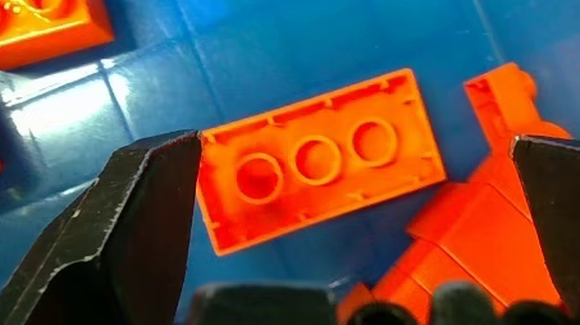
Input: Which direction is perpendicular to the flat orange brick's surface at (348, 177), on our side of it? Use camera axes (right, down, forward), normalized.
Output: [0.00, -0.18, -0.98]
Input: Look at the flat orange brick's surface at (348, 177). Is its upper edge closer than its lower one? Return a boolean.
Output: False
